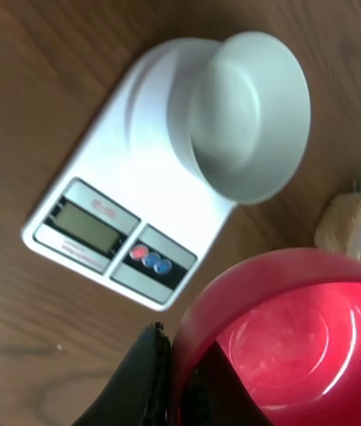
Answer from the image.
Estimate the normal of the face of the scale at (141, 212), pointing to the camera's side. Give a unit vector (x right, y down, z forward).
(0.46, 0.34, -0.82)

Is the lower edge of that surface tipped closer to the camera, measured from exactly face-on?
nope

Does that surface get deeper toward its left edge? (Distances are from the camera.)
nope

